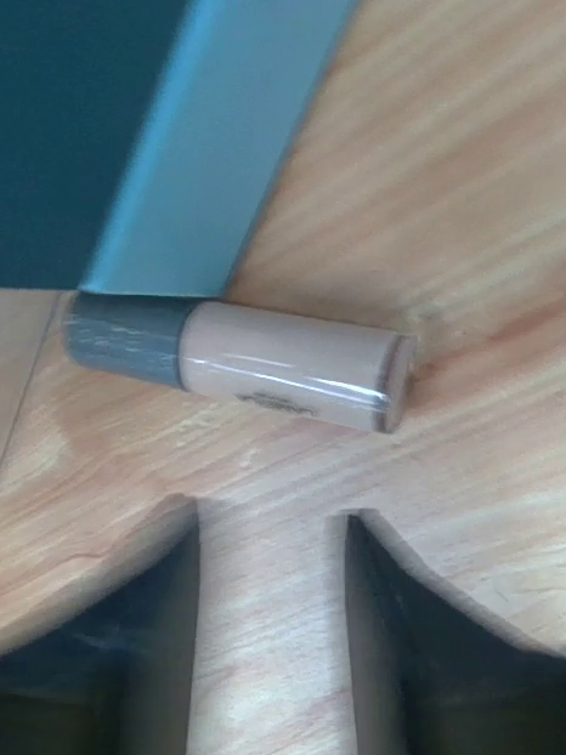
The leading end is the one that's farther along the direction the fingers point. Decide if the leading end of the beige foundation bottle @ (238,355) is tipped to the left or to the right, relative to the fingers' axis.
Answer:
left
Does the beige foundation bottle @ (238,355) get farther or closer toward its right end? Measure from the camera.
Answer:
closer
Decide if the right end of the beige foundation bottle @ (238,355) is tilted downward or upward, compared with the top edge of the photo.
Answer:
down
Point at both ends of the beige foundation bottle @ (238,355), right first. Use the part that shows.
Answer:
(407,389) and (65,320)
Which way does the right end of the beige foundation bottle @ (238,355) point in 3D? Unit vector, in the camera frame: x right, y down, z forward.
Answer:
(0.93, 0.19, -0.32)
